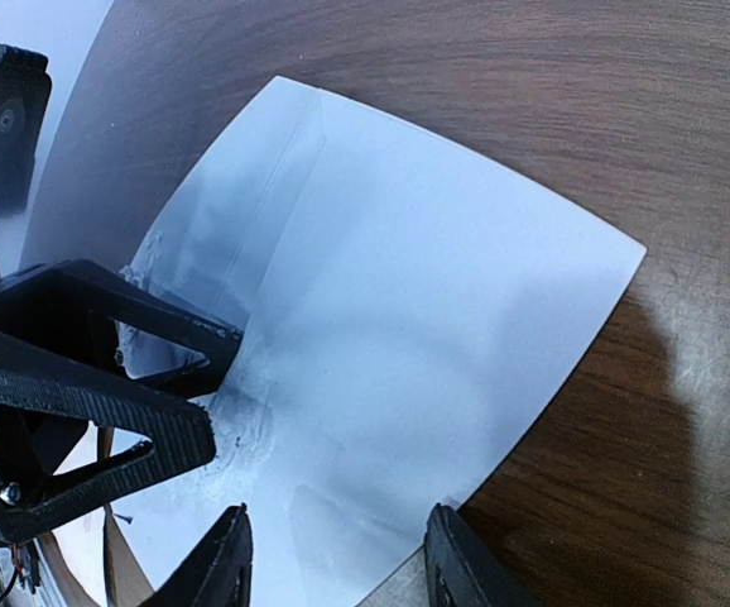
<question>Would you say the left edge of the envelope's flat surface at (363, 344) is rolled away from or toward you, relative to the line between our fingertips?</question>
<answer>away</answer>
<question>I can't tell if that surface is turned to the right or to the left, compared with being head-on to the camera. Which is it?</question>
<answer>left</answer>
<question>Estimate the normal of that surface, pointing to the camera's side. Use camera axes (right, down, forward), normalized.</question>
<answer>[-0.53, -0.16, -0.83]</answer>
